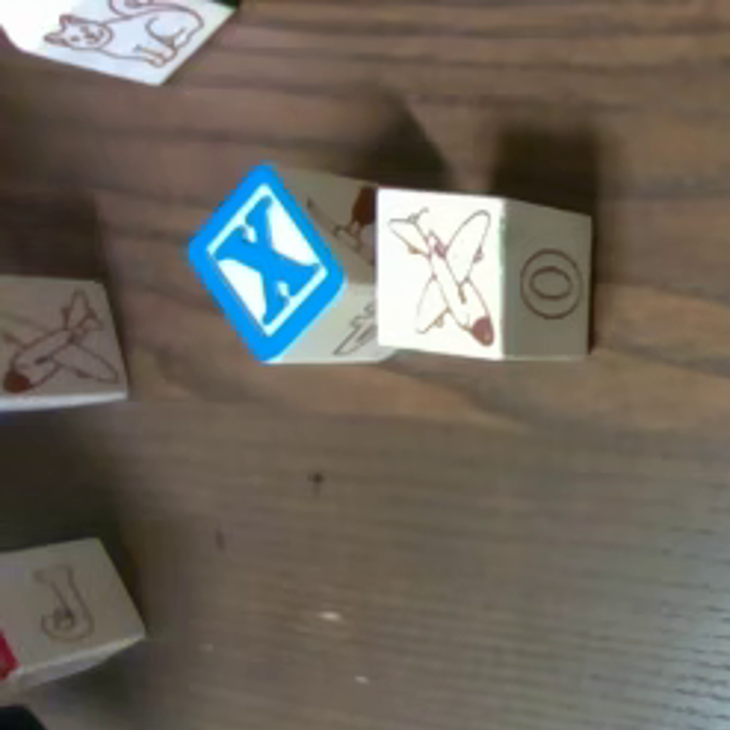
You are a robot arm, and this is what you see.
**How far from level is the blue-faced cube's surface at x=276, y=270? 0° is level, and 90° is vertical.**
1°

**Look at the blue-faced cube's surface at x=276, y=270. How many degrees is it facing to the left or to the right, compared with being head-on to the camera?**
Left by 48°

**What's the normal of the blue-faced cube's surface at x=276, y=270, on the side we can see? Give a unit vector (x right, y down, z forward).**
x=-0.71, y=0.03, z=-0.71

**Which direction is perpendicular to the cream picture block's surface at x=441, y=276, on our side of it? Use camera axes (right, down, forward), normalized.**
x=-0.71, y=0.05, z=-0.70

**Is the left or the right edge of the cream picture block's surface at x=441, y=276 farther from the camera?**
Left

